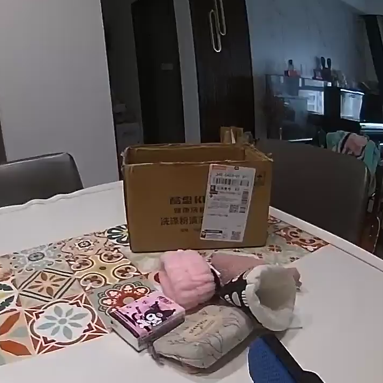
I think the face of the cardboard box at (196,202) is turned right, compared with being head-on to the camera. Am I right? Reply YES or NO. YES
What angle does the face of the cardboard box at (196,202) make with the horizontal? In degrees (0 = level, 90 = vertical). 89 degrees
